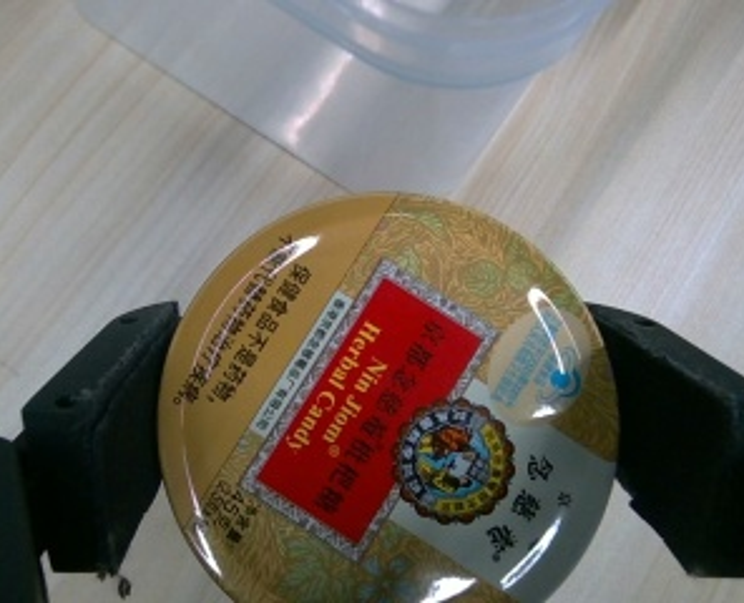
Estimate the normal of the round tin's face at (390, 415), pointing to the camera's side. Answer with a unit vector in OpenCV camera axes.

(0.08, -0.12, -0.99)

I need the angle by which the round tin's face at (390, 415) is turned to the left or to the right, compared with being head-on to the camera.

Right by 6 degrees

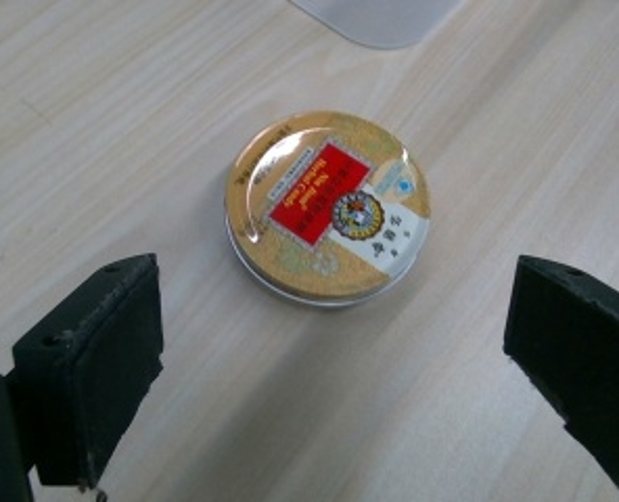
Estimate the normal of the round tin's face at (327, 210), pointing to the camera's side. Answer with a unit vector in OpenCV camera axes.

(0.08, -0.35, -0.93)

